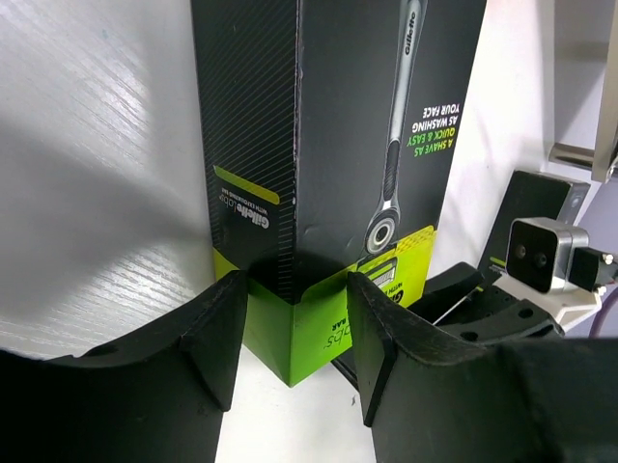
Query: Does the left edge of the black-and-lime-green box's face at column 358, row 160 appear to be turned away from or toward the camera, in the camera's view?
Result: Toward.
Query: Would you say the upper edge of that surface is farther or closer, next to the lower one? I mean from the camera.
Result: Closer.
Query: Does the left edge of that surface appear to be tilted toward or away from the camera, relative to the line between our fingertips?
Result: Toward.
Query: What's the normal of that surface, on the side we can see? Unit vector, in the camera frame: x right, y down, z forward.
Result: (0.67, 0.34, -0.66)
